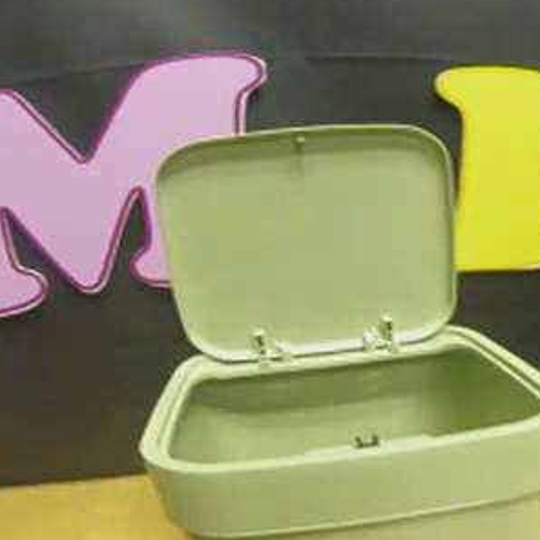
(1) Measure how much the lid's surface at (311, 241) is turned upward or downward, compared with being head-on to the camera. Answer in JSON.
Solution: {"direction": "down", "degrees": 9}
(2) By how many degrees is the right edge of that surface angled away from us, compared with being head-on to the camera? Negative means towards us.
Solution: 6
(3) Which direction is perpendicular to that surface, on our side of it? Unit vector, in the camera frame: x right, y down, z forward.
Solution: [0.04, 0.20, -0.98]
